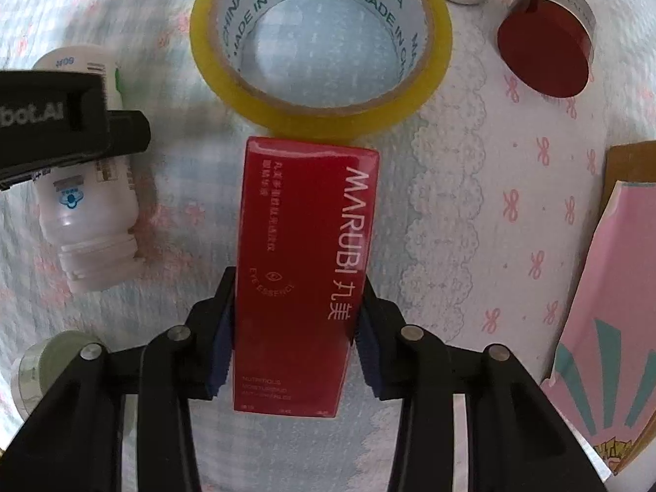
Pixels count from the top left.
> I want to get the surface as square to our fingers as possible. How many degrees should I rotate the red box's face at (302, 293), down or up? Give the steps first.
Normal (right, down, forward): (0.07, 0.22, -0.97)
Fingers: (-0.12, -0.41, 0.91)
Result: turn it 11° down
